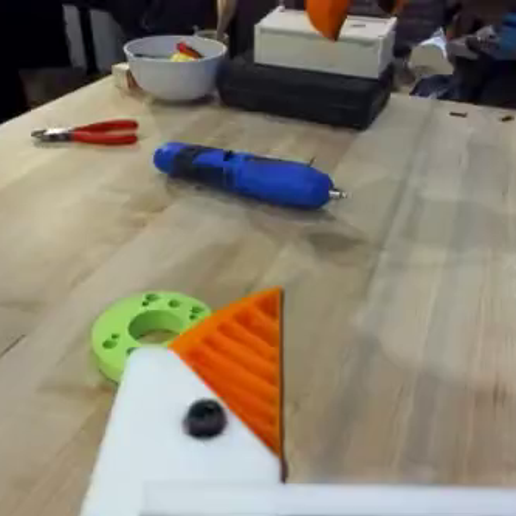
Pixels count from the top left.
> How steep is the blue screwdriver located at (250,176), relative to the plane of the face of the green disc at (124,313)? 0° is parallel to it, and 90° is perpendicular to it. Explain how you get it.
Ends: right (344,196); left (154,154)
Axis, left to right (right, down, forward): (0.88, 0.25, -0.41)
Other normal: (0.03, -0.83, -0.56)
Result: 3 degrees
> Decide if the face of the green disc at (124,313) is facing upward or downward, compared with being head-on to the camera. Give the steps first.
Normal (right, down, forward): (0.03, -0.83, -0.56)
Result: Up
